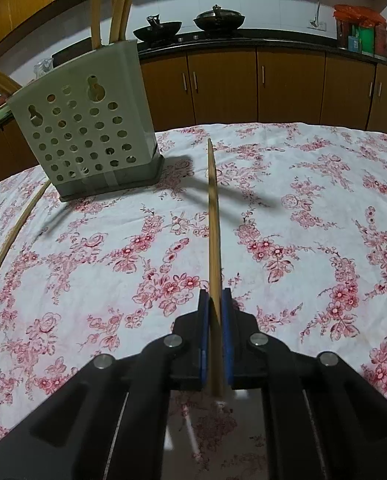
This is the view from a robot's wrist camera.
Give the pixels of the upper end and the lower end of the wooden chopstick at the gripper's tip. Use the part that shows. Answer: x=211, y=138 and x=218, y=397
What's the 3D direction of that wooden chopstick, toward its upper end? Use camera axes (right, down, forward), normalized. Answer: x=0.04, y=-0.75, z=0.66
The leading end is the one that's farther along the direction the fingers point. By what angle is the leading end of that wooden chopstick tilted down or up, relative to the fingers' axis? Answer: up by 34 degrees
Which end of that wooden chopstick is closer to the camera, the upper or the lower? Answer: lower
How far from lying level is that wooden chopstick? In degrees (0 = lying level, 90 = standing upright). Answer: 1 degree
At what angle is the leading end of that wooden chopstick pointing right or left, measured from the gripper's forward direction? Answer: left by 2 degrees
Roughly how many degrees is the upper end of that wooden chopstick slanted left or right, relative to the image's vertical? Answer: left by 2 degrees
